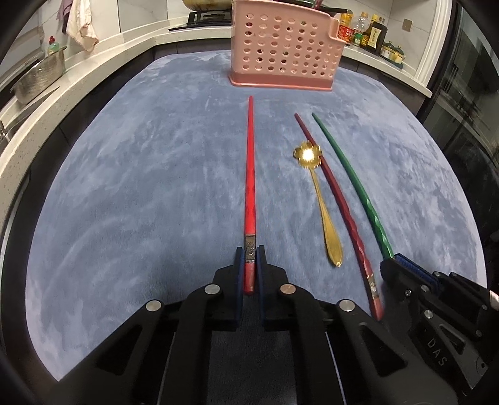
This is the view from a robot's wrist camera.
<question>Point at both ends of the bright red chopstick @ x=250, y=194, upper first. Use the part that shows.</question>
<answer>x=250, y=96 and x=249, y=293</answer>
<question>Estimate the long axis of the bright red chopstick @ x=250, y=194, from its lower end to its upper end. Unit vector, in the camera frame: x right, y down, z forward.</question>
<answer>x=0.01, y=-0.85, z=0.53</answer>
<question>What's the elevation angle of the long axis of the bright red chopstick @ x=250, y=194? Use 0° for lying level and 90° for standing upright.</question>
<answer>1 deg.</answer>
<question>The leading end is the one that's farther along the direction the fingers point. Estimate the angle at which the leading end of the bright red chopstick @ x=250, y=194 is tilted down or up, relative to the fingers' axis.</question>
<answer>Up by 43 deg.</answer>
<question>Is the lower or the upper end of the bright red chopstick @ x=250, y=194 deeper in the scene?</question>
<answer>The upper end.</answer>
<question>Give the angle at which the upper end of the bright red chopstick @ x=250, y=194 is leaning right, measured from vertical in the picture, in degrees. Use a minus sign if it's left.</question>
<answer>0</answer>
